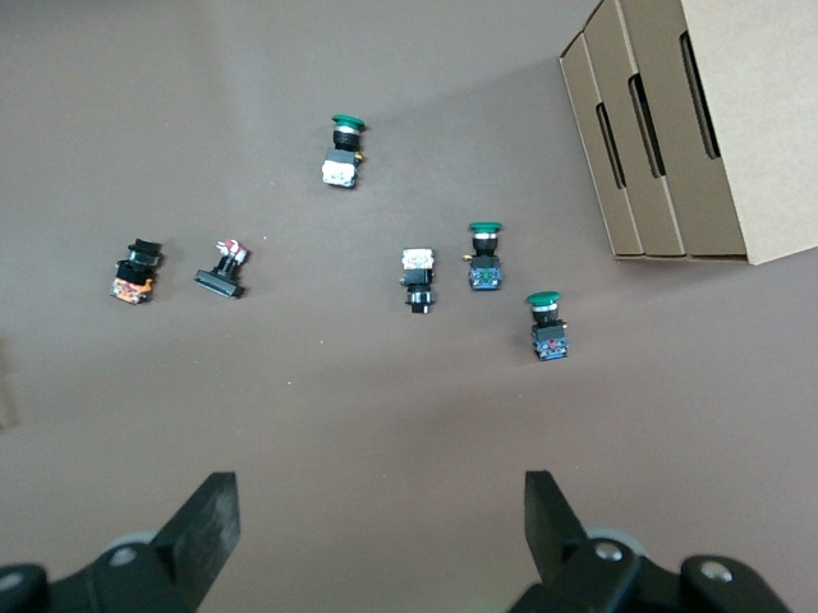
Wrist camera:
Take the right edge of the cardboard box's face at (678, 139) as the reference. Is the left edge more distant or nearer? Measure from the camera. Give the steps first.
Normal (right, down, forward): (-0.95, 0.30, 0.06)
Result: More distant
